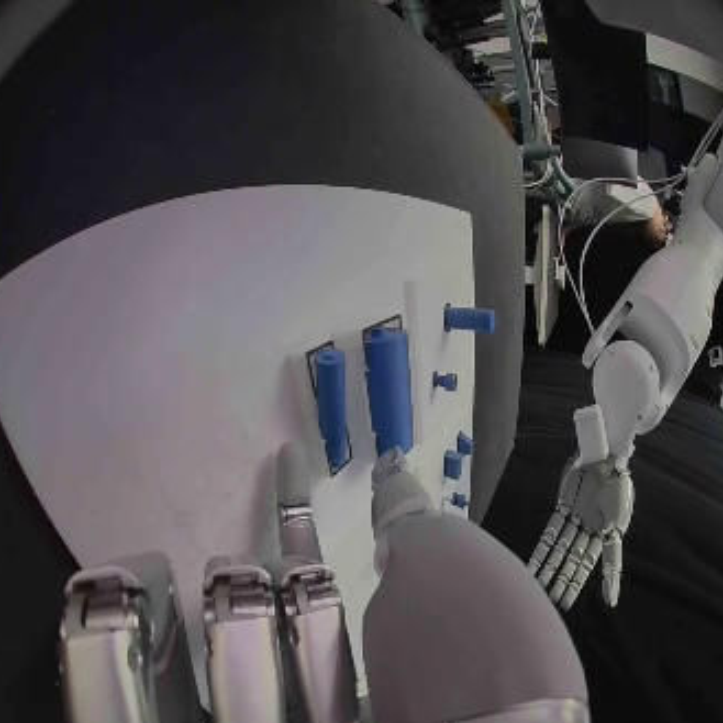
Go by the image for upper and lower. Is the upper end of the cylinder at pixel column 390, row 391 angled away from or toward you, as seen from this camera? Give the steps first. Ends: upper column 385, row 328; lower column 395, row 452
Axis, lower to upper (right, down, forward): (-0.14, -0.95, -0.26)
Result: toward
